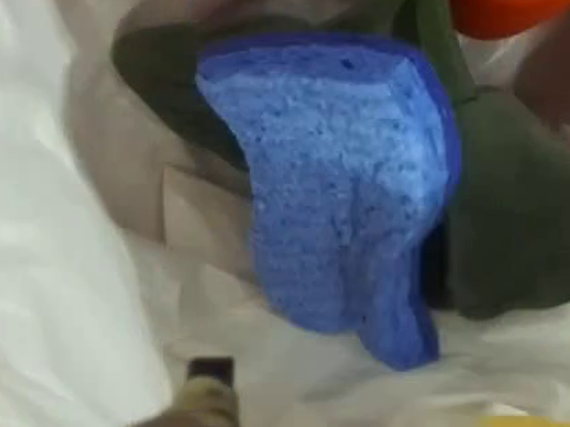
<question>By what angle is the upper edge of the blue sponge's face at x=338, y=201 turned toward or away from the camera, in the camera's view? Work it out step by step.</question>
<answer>Normal (right, down, forward): [-0.30, 0.54, -0.78]
Result: toward the camera by 34°</answer>
